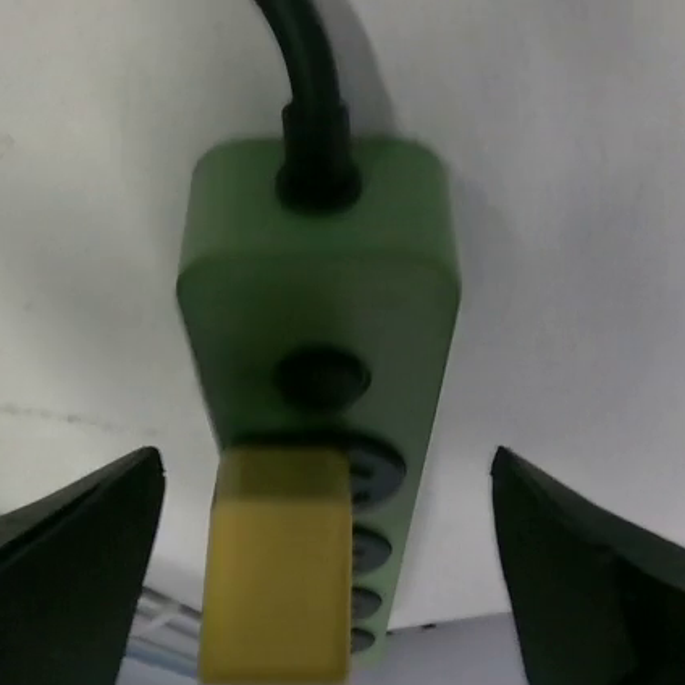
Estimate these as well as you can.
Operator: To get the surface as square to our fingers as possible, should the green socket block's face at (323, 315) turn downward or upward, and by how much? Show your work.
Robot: Normal (right, down, forward): (0.06, 0.71, -0.71)
Fingers: (0.01, -0.73, 0.69)
Result: Turn it 2° down
